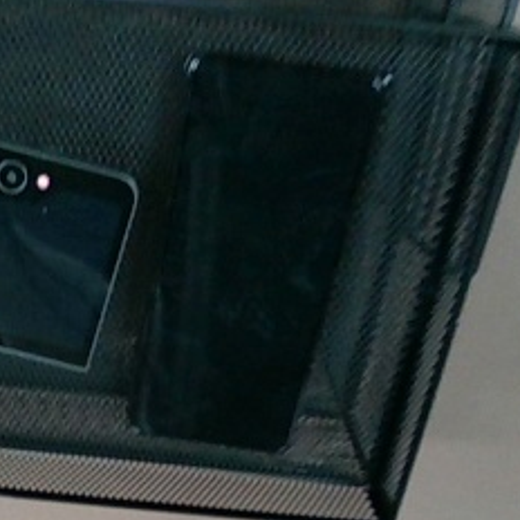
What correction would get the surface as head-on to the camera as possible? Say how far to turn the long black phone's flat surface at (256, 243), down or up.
Turn it 18° up
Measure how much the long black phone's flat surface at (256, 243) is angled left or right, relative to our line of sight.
5° right
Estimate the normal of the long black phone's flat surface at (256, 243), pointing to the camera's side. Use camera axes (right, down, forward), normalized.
[0.08, 0.32, -0.94]
